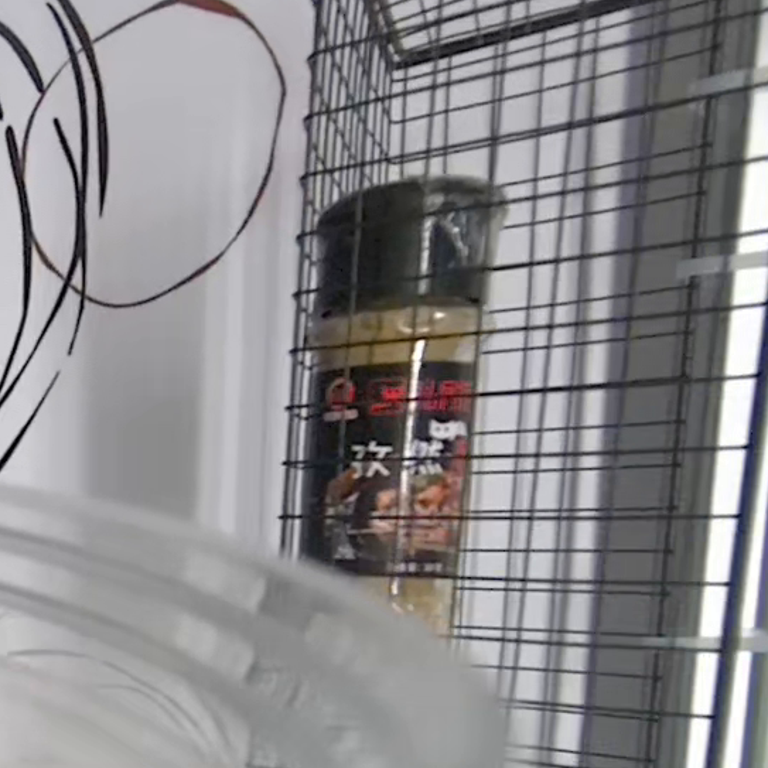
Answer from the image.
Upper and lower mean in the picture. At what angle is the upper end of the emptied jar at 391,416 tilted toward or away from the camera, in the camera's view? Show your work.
Ends: upper 402,180; lower 379,633
Axis, lower to upper (right, down, forward): (-0.02, -1.00, 0.09)
Result: 4 deg away from the camera.
